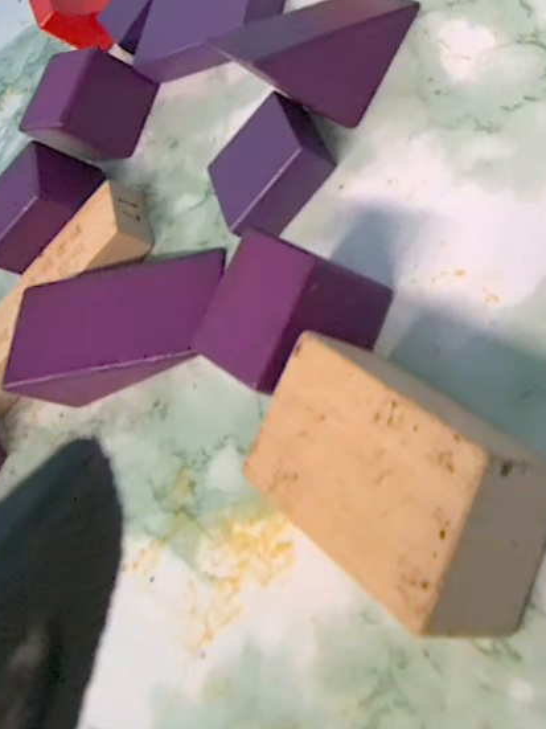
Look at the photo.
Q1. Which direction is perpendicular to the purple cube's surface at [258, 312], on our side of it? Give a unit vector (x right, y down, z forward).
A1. x=-0.68, y=-0.23, z=-0.69

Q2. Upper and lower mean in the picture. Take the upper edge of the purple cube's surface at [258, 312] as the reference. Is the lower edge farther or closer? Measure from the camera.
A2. closer

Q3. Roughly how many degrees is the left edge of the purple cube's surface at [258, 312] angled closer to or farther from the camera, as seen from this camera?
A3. farther from the camera by 46°

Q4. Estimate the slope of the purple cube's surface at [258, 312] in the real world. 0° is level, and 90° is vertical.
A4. 2°

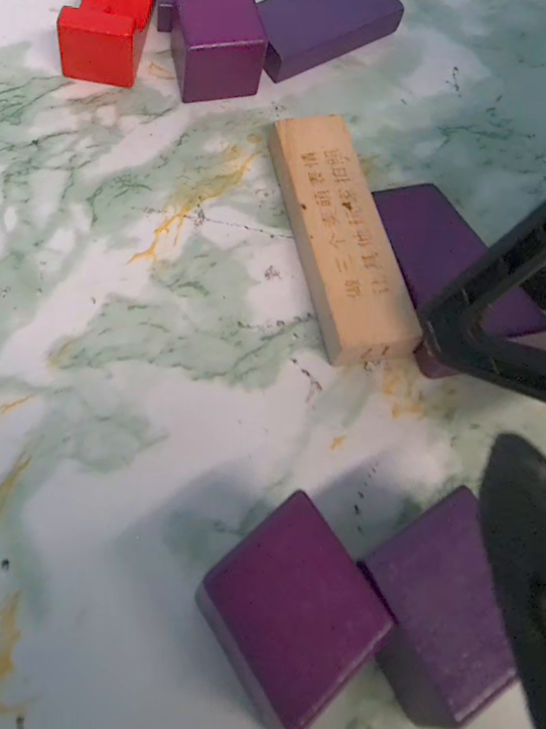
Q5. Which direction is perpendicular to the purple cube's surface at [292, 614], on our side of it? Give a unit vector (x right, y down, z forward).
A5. x=0.19, y=-0.29, z=-0.94

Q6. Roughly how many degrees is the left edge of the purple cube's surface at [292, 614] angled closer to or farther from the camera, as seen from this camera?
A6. closer to the camera by 12°

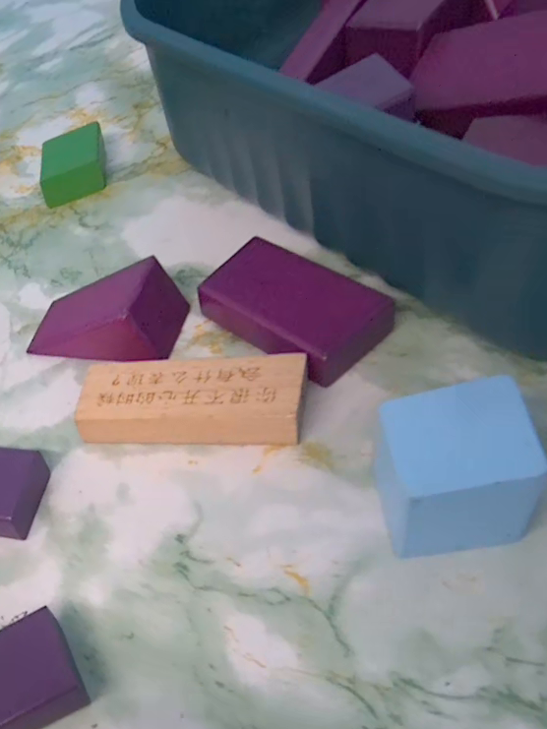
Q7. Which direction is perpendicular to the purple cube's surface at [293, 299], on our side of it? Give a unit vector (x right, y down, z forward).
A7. x=-0.02, y=-0.68, z=-0.73

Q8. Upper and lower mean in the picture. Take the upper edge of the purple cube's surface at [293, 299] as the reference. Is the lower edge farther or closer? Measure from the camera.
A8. closer

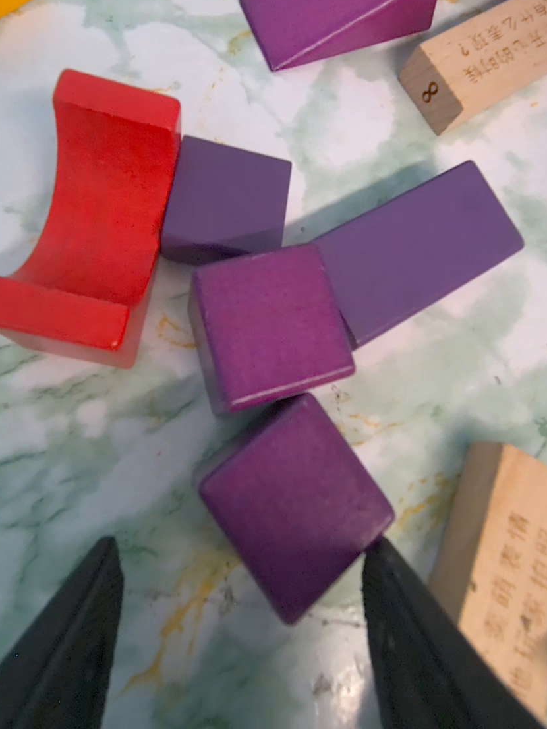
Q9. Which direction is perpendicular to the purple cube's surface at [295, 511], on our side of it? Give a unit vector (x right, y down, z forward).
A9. x=0.18, y=-0.07, z=-0.98

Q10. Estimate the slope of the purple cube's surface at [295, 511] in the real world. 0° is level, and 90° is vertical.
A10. 6°

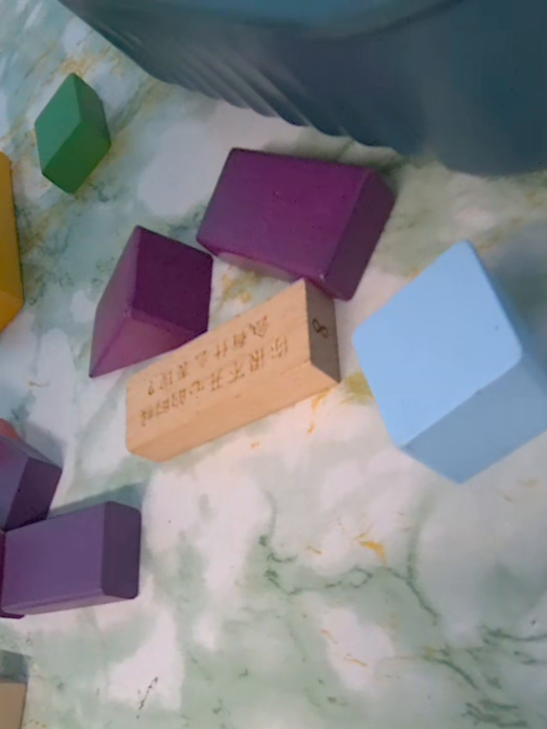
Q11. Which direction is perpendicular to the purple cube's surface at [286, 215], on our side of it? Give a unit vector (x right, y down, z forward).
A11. x=-0.62, y=-0.36, z=-0.70

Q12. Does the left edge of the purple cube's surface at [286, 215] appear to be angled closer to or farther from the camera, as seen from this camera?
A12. farther from the camera

